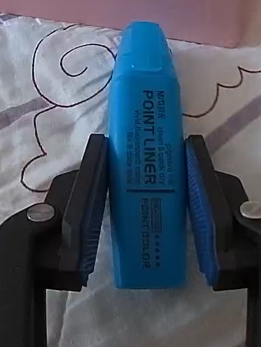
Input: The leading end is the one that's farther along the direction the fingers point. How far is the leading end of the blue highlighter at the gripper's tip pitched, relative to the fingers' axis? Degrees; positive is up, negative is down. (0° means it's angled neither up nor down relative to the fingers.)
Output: 46
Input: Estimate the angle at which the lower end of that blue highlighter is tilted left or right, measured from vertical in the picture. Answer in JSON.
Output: {"direction": "right", "degrees": 2}
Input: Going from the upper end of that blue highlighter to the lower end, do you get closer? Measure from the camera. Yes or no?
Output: Yes
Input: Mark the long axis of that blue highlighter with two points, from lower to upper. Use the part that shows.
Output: (150,289) and (142,21)
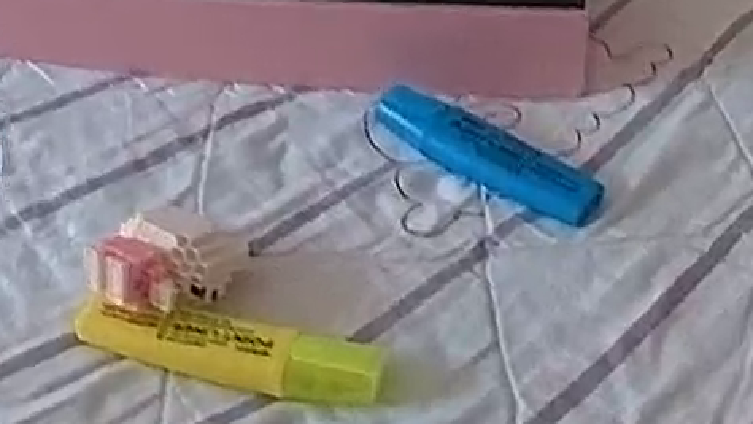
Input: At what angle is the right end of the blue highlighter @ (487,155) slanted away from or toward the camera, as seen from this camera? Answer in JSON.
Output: {"direction": "toward", "degrees": 25}
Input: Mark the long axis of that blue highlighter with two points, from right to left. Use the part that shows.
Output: (596,212) and (379,96)
